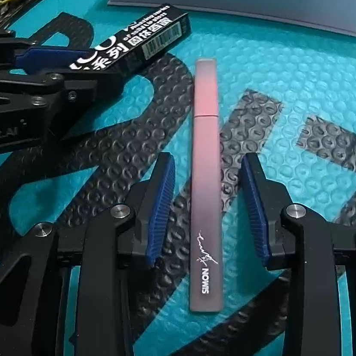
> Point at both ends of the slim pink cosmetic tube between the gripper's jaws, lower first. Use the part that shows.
column 205, row 313 and column 206, row 58
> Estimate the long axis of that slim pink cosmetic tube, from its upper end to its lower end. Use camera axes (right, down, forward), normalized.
(-0.05, 0.96, -0.29)
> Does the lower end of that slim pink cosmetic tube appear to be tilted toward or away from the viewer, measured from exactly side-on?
Toward.
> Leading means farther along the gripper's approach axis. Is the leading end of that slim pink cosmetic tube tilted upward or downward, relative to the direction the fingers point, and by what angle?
39 deg up.
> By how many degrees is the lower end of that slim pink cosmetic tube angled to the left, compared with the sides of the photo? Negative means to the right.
0
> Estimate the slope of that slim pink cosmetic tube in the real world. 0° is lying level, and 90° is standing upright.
2 deg.
